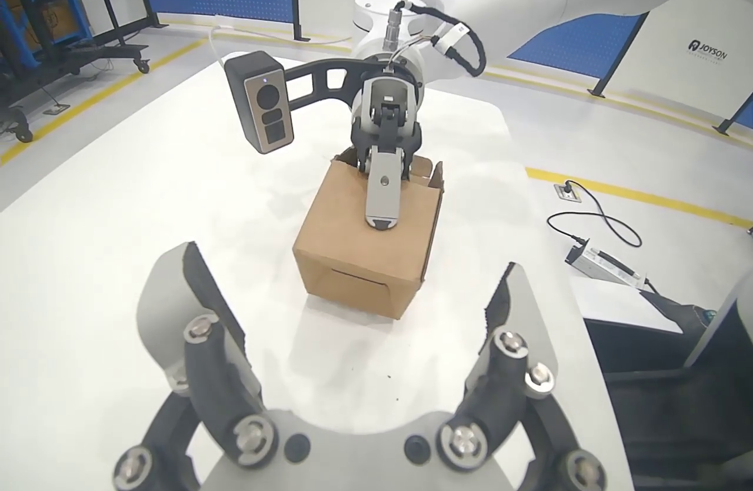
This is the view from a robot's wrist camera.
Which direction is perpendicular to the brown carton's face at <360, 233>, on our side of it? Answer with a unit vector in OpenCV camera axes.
x=0.10, y=-0.45, z=-0.89
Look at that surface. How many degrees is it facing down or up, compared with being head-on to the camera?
up by 29°
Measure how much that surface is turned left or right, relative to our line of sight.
right by 3°
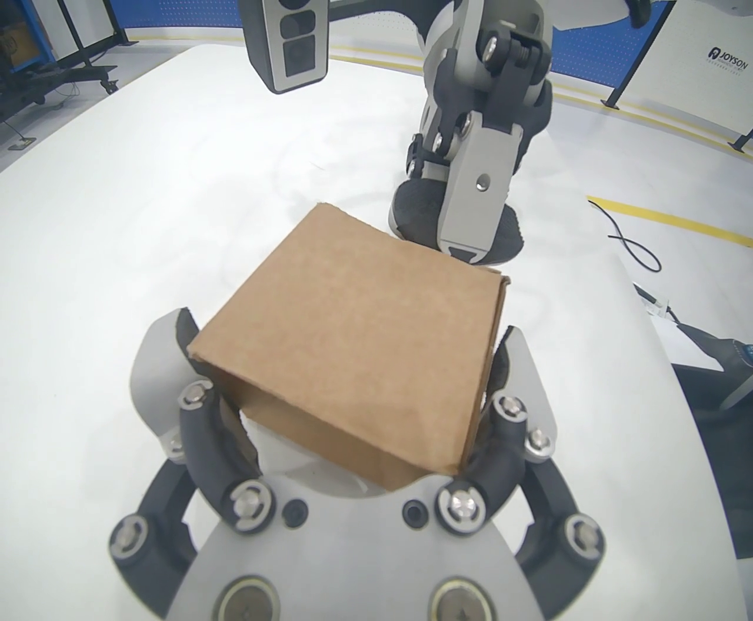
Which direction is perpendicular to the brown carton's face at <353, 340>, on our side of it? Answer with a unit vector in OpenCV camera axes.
x=0.17, y=-0.58, z=-0.80
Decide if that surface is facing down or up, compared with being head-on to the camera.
up
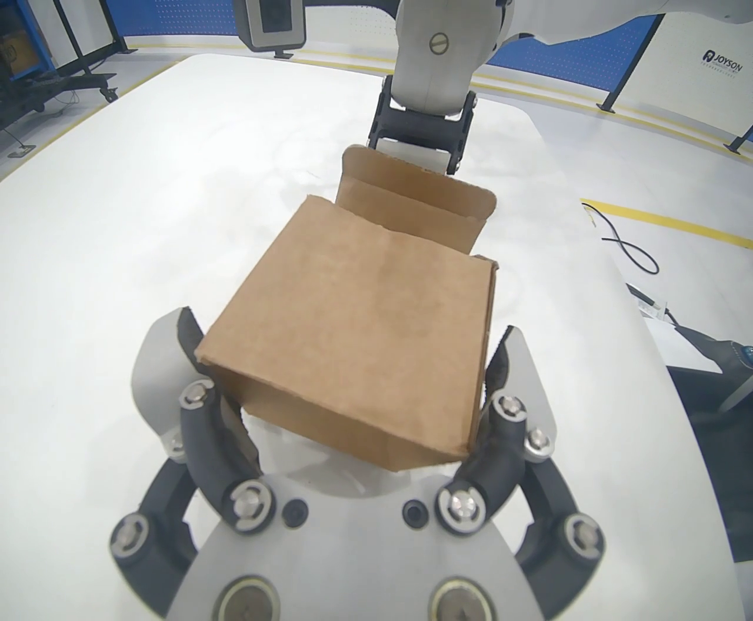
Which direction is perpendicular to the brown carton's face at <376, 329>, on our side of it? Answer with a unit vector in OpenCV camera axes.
x=0.32, y=-0.54, z=-0.78
